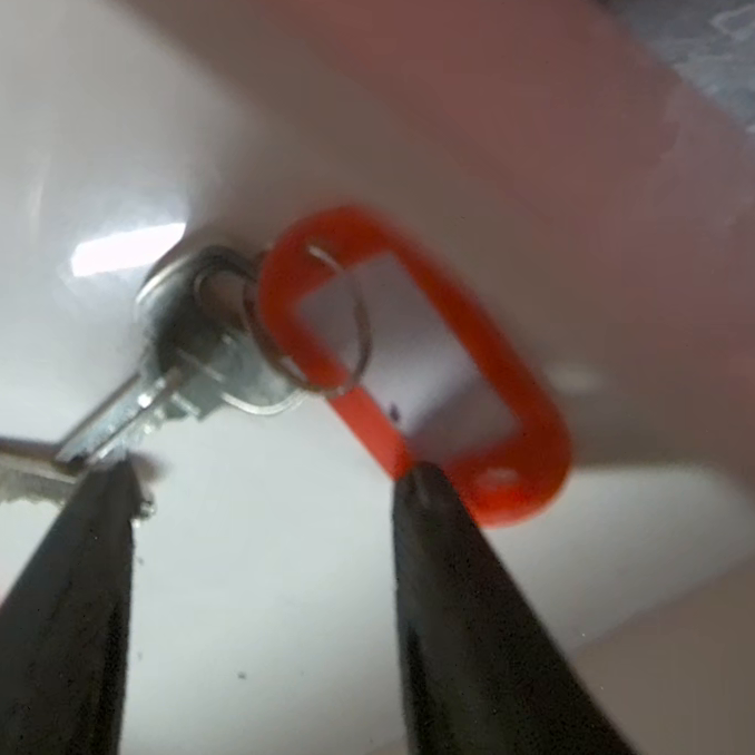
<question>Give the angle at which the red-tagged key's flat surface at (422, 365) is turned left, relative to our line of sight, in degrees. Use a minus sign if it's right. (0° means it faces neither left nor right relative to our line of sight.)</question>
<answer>3</answer>
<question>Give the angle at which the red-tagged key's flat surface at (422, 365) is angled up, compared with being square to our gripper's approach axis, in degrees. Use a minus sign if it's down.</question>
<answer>1</answer>
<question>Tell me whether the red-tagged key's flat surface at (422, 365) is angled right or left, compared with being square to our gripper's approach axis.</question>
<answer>Left</answer>
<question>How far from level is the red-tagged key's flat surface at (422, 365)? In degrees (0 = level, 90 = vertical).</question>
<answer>0 degrees</answer>
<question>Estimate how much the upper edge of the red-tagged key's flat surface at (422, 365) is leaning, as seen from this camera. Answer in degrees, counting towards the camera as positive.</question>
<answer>44</answer>
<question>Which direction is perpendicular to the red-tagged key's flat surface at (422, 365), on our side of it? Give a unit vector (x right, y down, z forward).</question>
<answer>[-0.09, 0.70, -0.71]</answer>
